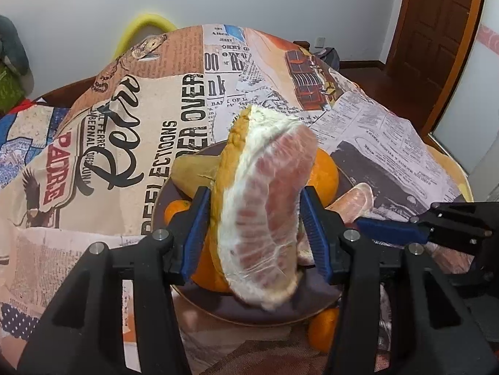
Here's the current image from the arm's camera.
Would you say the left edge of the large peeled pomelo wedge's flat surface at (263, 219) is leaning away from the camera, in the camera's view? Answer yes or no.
no
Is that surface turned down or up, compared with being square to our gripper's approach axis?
up
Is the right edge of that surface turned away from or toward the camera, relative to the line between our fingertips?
away
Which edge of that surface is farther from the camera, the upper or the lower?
lower
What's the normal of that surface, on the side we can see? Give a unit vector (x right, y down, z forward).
[0.52, 0.16, -0.84]
